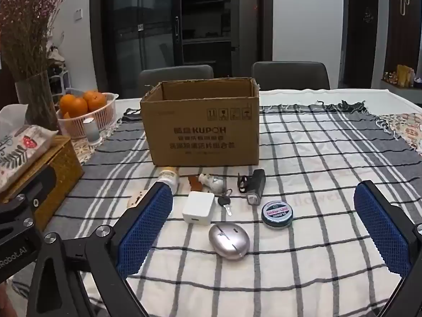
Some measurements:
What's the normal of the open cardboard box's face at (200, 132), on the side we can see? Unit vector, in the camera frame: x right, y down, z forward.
[-0.11, 0.59, -0.80]
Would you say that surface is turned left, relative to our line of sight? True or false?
true
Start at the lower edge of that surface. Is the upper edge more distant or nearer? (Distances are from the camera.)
nearer
